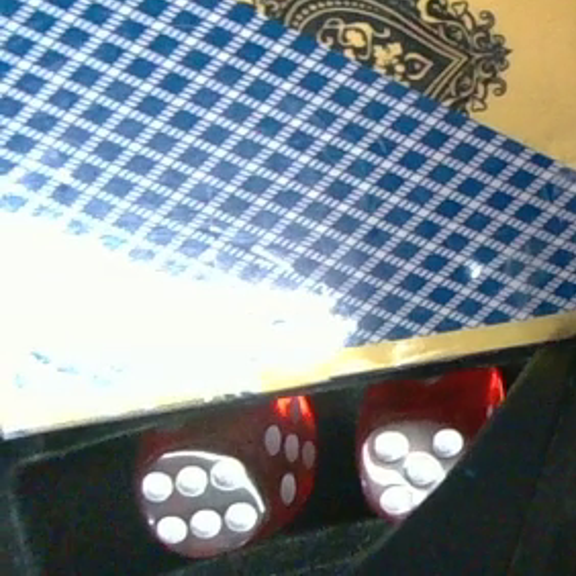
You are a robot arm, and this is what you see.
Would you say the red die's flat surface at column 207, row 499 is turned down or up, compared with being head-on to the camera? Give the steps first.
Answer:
Normal (right, down, forward): x=-0.35, y=0.38, z=-0.86
Result: down
